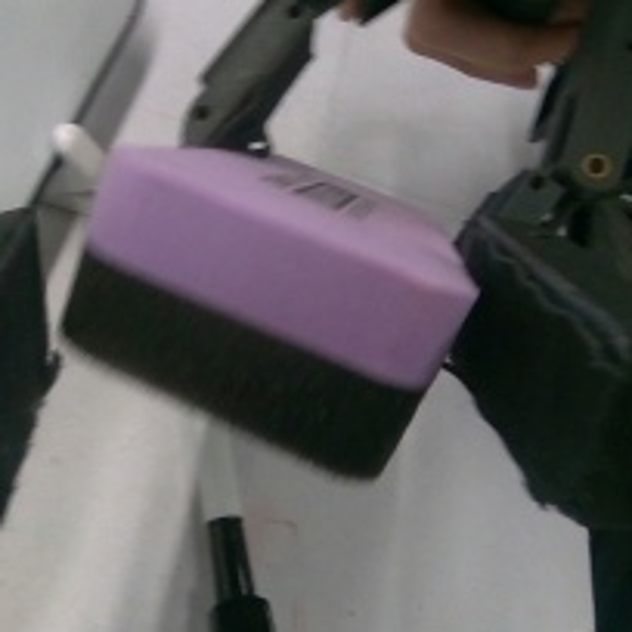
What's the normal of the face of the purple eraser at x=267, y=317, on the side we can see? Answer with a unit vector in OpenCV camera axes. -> (-0.10, 0.18, -0.98)
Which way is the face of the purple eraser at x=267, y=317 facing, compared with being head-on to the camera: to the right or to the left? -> to the left
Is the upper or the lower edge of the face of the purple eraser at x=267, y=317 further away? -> the lower edge
